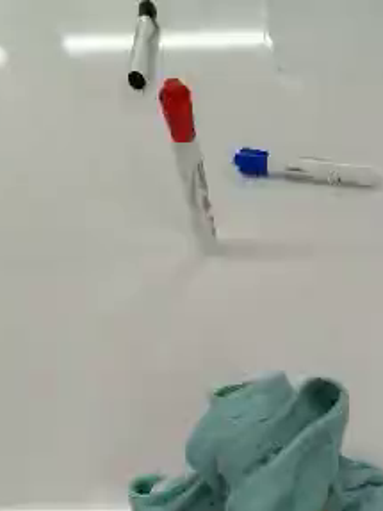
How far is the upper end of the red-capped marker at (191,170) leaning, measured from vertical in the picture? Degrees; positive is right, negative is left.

-13

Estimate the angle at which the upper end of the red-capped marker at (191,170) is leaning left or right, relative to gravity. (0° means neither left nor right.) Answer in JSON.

{"direction": "left", "degrees": 1}

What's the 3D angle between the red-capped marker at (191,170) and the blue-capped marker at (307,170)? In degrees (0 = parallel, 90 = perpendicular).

88 deg.

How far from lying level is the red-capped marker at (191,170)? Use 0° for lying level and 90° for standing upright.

89 deg.

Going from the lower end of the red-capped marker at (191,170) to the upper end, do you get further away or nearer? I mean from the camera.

Nearer.

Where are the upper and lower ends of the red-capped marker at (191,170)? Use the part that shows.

(170,78) and (209,248)

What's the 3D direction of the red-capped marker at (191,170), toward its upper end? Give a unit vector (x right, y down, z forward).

x=-0.18, y=-0.66, z=-0.73

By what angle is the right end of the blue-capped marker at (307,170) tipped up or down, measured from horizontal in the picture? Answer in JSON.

{"direction": "down", "degrees": 7}

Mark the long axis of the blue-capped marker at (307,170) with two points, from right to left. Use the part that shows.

(381,179) and (233,161)

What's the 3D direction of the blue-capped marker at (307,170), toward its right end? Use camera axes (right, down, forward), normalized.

x=0.96, y=0.08, z=-0.26

